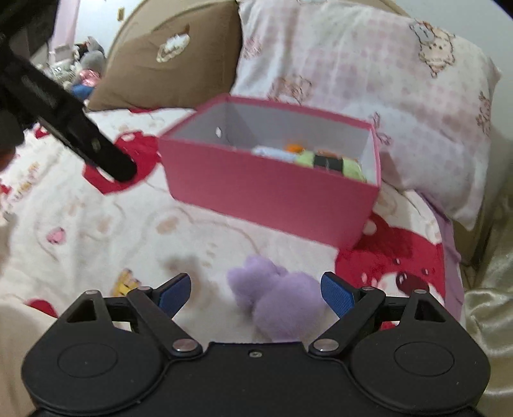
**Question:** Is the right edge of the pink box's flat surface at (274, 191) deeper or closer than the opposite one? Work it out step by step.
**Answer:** Normal (right, down, forward): (-0.36, 0.63, -0.69)
Result: Closer.

